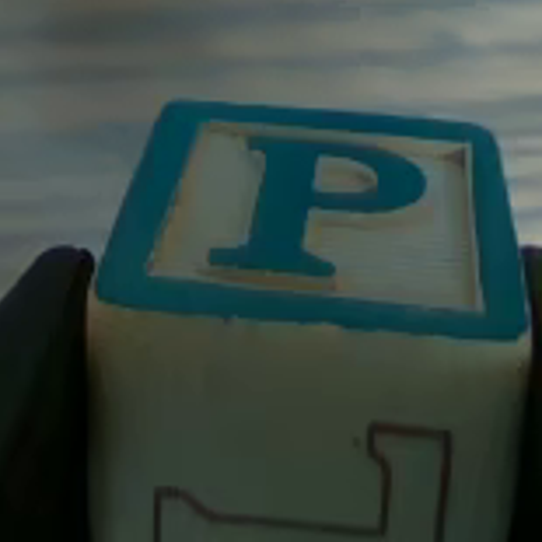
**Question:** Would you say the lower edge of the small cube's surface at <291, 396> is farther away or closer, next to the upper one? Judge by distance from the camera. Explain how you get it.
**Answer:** Normal (right, down, forward): x=-0.08, y=0.53, z=-0.84
Result: farther away

